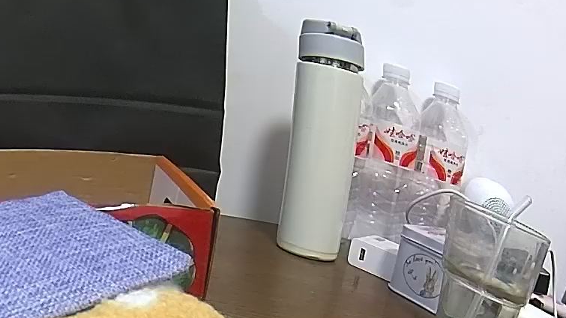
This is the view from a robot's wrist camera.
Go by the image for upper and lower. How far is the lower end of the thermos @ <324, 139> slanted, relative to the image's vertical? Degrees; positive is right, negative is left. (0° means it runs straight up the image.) -7
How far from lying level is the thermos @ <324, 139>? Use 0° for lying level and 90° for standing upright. 88 deg
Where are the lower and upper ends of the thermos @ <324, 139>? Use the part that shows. <304, 258> and <334, 21>
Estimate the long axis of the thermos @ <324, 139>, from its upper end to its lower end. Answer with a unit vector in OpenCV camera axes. [-0.17, 0.98, 0.04]
